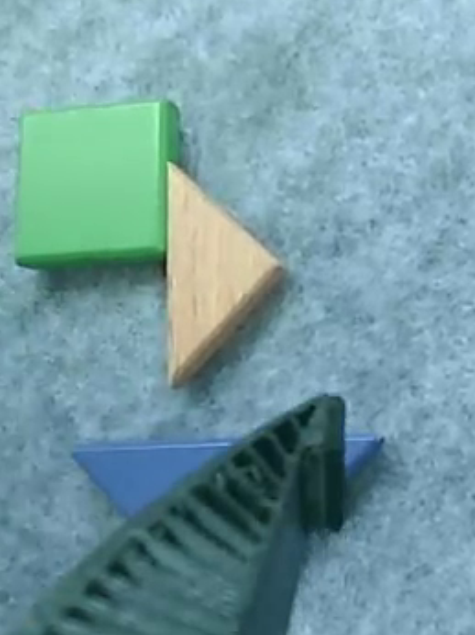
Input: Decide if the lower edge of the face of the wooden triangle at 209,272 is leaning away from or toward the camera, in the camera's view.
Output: toward
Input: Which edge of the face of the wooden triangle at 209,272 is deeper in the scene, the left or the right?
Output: left
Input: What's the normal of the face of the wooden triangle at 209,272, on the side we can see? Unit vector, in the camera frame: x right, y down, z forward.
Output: (-0.35, -0.09, -0.93)
